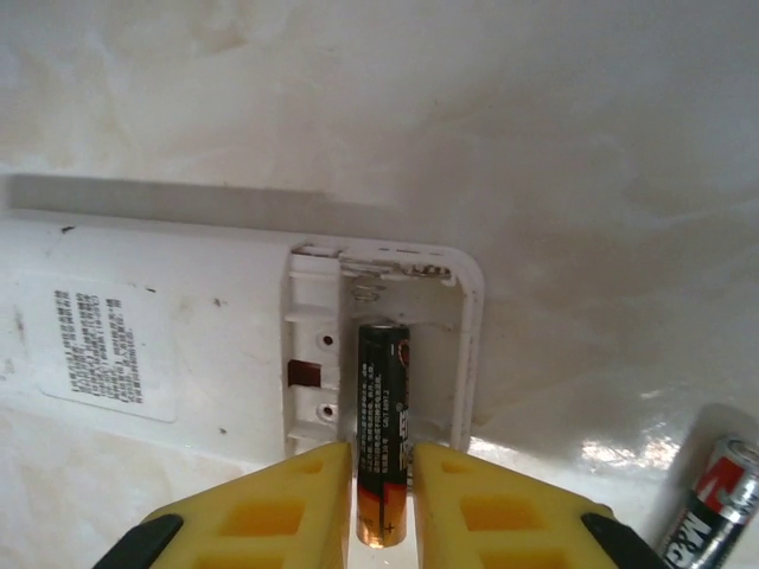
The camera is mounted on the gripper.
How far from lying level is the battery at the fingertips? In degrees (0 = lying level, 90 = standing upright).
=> 6°
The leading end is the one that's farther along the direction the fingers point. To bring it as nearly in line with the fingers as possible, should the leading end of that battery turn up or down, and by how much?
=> Turn it 73° down
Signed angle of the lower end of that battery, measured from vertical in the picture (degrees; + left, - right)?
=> 1
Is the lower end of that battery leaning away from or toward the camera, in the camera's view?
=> Away from the camera
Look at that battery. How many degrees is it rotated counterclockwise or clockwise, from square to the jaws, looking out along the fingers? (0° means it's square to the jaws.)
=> 1° clockwise
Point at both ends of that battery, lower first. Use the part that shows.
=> x=381, y=547 and x=383, y=324
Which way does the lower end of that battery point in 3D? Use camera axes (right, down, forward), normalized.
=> x=-0.01, y=0.99, z=0.15
